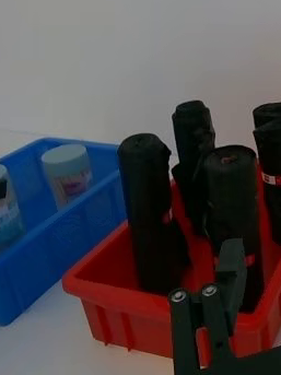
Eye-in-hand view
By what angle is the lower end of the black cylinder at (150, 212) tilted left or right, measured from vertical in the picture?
right by 13 degrees
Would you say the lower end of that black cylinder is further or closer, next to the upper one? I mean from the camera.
further
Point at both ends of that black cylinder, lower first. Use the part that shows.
(169, 293) and (133, 135)
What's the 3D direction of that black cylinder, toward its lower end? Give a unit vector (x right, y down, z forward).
x=0.20, y=0.84, z=0.51
